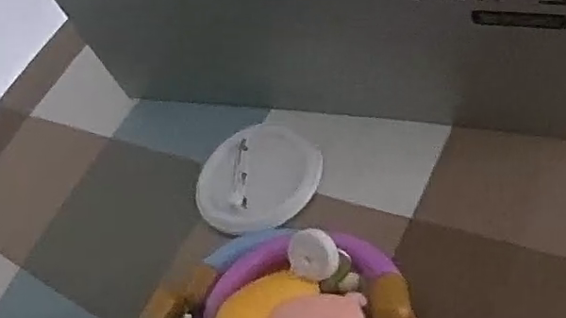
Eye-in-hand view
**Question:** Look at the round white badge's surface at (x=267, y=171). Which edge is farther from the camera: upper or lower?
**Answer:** The upper edge

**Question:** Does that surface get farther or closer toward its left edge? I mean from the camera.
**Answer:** Farther

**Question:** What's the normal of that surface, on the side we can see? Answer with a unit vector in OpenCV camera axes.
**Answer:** [-0.33, -0.59, -0.74]

